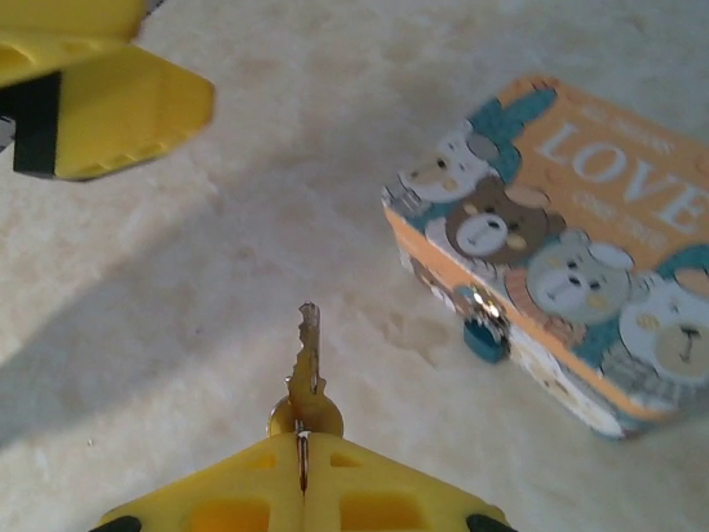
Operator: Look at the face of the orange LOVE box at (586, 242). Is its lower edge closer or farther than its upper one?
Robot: Closer
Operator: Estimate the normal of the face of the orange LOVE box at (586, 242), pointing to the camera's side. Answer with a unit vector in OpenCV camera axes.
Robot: (-0.20, -0.50, -0.84)
